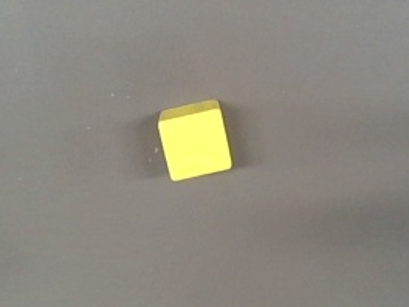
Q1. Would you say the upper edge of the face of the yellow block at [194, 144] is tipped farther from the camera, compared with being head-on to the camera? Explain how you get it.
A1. Normal (right, down, forward): x=0.03, y=0.24, z=-0.97
Result: no

